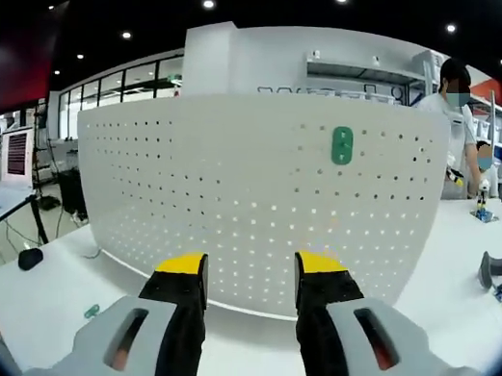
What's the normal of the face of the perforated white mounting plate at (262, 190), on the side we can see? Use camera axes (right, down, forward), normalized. [-0.26, 0.29, -0.92]
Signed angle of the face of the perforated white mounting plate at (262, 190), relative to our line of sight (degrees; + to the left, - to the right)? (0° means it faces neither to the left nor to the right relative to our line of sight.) 12
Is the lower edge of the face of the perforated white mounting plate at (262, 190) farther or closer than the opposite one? Farther
